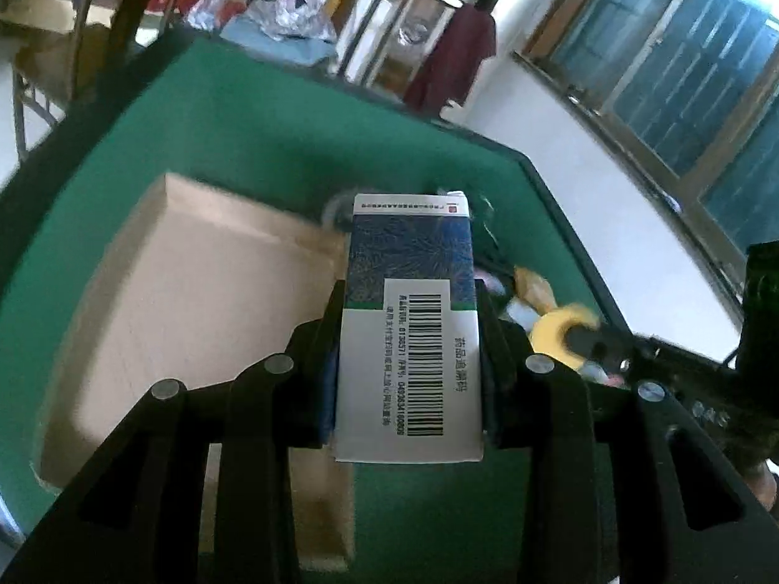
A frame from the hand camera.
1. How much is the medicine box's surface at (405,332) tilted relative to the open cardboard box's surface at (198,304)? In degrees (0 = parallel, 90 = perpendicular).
32°
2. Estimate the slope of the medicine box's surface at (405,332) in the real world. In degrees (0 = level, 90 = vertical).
32°
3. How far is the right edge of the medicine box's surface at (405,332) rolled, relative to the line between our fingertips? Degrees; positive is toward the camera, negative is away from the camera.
2
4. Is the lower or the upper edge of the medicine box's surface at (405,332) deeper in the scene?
Upper
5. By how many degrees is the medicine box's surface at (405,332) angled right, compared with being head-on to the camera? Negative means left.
-2
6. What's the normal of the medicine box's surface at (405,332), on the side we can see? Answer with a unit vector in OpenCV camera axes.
[-0.06, -0.43, -0.90]
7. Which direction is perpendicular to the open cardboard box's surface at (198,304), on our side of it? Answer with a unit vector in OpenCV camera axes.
[0.43, -0.57, -0.70]
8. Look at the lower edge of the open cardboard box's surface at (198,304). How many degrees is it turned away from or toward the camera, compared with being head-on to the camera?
31° toward
